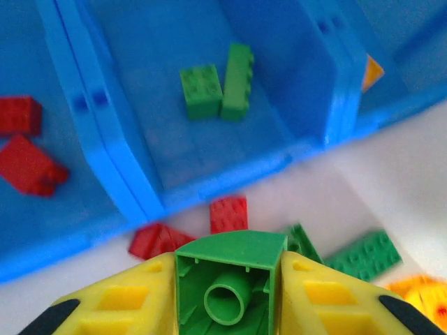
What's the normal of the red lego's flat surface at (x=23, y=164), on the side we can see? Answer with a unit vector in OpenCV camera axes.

x=0.11, y=-0.17, z=-0.98

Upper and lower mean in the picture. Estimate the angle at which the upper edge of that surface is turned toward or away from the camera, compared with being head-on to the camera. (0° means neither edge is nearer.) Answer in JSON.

{"direction": "away", "degrees": 12}

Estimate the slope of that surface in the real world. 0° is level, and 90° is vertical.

2°

